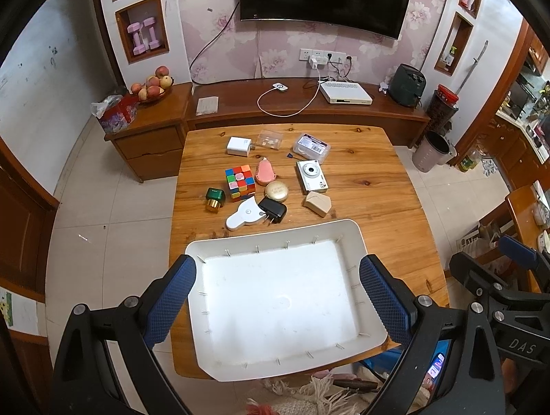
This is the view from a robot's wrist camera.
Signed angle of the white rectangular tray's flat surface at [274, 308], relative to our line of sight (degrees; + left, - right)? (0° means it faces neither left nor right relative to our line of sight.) -3
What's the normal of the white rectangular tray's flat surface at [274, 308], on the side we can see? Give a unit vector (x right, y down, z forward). [0.05, -0.46, -0.88]
